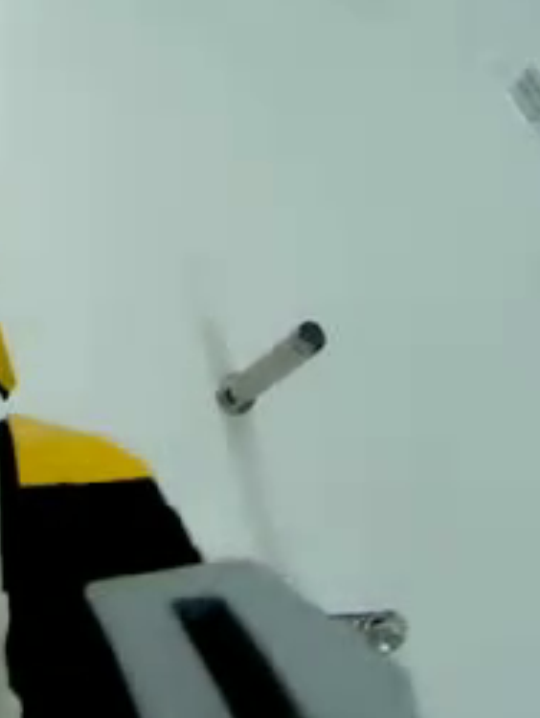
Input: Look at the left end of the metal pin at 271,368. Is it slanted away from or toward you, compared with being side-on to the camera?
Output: away
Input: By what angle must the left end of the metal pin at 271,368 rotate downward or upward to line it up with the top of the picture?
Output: turn it 37° up
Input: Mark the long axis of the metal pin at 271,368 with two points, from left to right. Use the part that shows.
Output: 220,405 and 320,328
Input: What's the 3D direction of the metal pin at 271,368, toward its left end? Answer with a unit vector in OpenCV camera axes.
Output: (-0.46, 0.35, 0.82)
